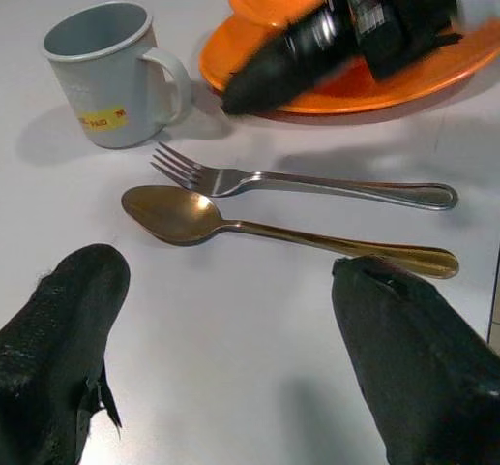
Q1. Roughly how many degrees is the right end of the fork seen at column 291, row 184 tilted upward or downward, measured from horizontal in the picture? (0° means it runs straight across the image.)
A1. 4° down

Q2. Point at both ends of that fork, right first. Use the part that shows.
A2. column 458, row 196 and column 150, row 174

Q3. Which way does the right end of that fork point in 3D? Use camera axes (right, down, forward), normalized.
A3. x=0.97, y=0.11, z=-0.20

